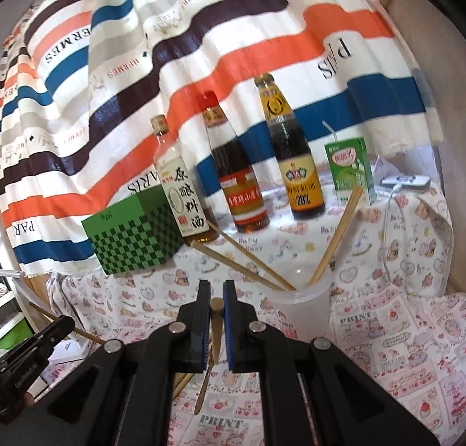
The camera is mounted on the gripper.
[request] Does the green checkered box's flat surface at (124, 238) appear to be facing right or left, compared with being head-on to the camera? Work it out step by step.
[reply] Normal (right, down, forward): (-0.15, 0.33, -0.93)
Result: left
